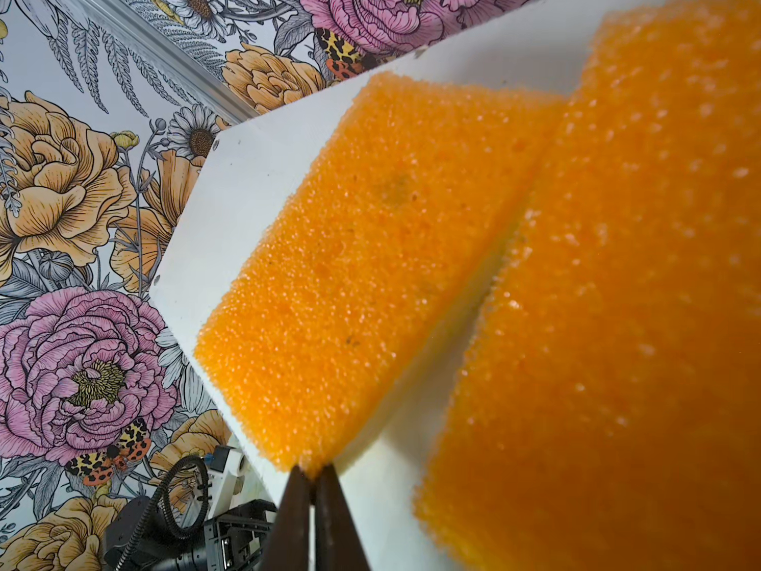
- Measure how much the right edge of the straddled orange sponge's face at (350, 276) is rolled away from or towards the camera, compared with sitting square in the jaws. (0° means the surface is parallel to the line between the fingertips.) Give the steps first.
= Normal (right, down, forward): [-0.31, -0.31, -0.90]
Line between the fingertips: [0.98, 0.00, 0.21]
Result: towards the camera by 29 degrees
